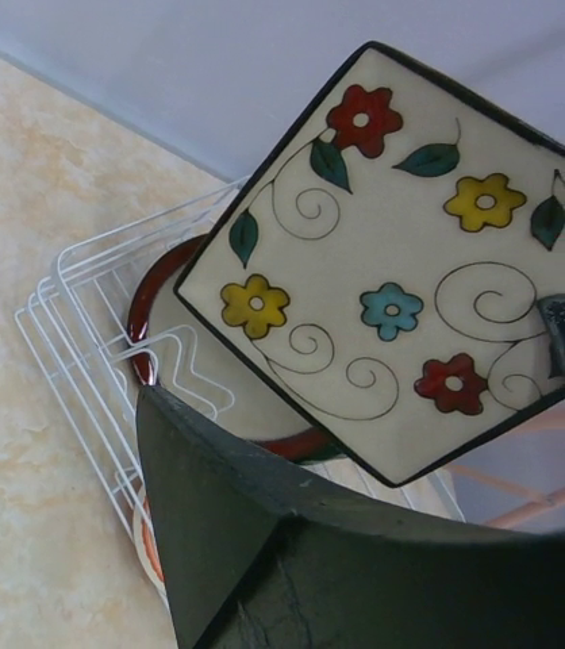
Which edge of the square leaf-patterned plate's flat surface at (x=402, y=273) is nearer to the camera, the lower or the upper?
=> Upper
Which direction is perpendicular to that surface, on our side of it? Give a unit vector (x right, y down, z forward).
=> (-0.30, 0.31, -0.91)
